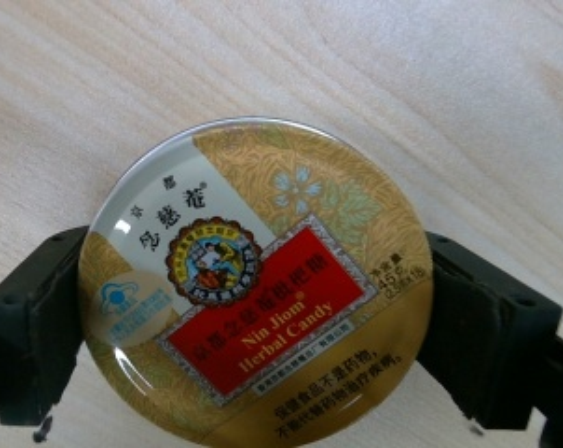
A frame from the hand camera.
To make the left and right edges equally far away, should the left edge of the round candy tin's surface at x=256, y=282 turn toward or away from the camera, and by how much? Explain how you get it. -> Normal (right, down, forward): [0.15, 0.23, -0.96]
Result: Turn it 5° away from the camera.
